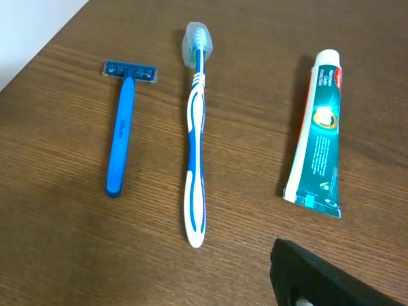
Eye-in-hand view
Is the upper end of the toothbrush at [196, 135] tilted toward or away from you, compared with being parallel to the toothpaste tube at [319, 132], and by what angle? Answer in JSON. {"direction": "none", "degrees": 0}
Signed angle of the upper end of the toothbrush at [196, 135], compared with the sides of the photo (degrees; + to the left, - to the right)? -1
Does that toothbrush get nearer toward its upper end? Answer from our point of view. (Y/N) N
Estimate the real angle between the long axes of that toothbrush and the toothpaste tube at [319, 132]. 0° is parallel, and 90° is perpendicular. 14 degrees
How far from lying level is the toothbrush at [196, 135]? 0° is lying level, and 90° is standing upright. 4 degrees
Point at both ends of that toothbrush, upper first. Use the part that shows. [198, 22] and [194, 247]
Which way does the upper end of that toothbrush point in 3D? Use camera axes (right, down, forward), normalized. [0.01, -0.87, 0.49]
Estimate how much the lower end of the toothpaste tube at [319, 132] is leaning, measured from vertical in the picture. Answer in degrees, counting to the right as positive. -8
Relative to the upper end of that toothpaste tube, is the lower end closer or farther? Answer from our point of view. Closer
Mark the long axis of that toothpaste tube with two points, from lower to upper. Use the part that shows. [307, 211] and [330, 49]
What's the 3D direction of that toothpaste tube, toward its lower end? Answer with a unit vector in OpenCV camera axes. [-0.26, 0.83, -0.49]
